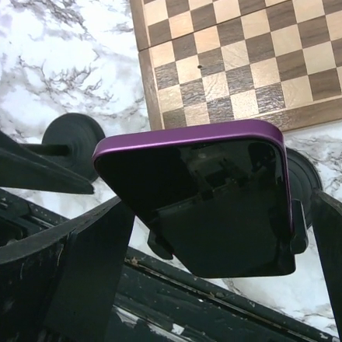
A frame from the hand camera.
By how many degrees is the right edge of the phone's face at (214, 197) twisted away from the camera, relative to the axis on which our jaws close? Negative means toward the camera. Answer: 0
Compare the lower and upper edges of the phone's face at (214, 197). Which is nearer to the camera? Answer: upper
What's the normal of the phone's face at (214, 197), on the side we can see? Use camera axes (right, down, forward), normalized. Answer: x=-0.12, y=0.78, z=-0.62
